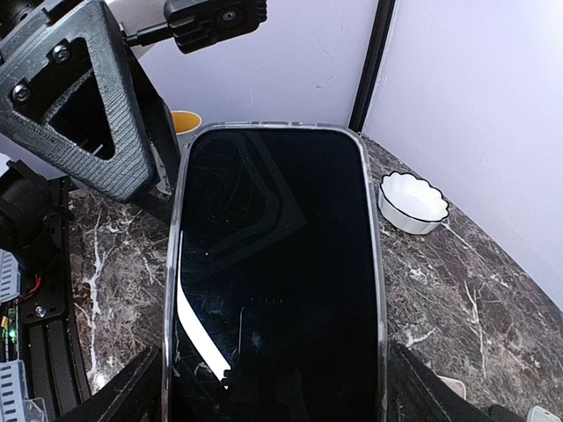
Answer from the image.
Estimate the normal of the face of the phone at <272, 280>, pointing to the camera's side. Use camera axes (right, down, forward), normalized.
(0.03, -0.40, -0.91)
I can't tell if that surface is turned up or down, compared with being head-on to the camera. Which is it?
Up.
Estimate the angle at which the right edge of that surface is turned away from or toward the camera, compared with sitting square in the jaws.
Away from the camera by 1°.
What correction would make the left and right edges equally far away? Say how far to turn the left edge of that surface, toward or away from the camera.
0°.
